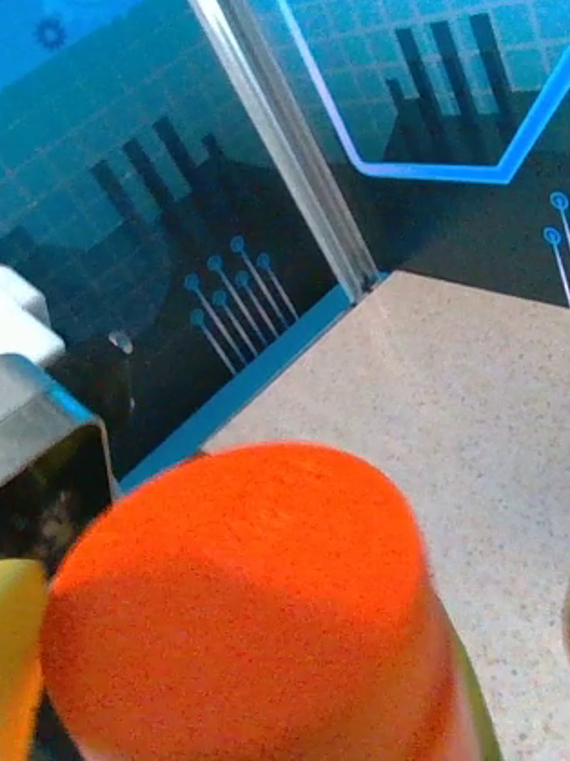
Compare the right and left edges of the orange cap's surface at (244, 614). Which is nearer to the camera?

right

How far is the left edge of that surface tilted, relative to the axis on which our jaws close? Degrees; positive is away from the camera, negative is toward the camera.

8

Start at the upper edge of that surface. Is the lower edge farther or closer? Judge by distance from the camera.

closer

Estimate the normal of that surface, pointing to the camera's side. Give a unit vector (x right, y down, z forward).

(-0.17, -0.77, -0.62)

